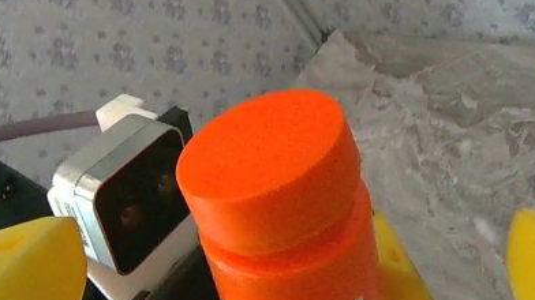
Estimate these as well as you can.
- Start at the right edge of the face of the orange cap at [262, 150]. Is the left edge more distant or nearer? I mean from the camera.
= more distant
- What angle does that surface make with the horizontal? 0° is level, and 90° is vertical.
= 16 degrees
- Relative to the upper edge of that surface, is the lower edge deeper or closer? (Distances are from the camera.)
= closer
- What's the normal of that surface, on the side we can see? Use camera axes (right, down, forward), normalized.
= [-0.32, -0.77, -0.56]
